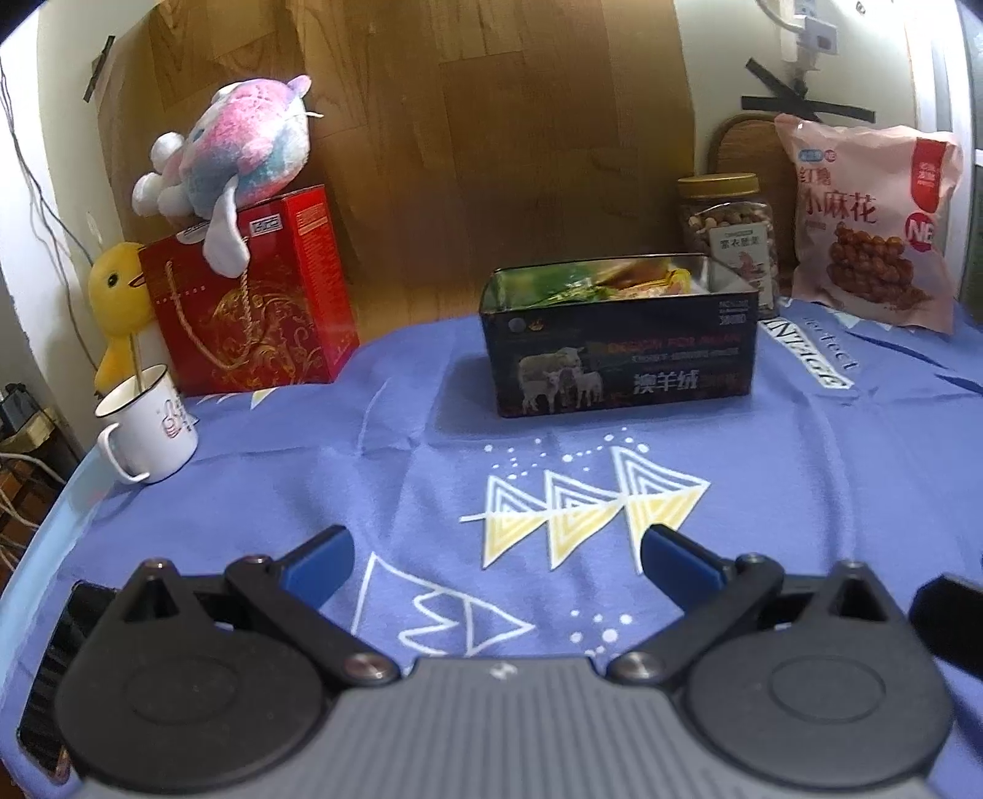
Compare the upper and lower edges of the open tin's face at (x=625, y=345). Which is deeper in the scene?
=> lower
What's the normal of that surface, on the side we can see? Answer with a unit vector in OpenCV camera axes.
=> (-0.07, 0.51, -0.86)
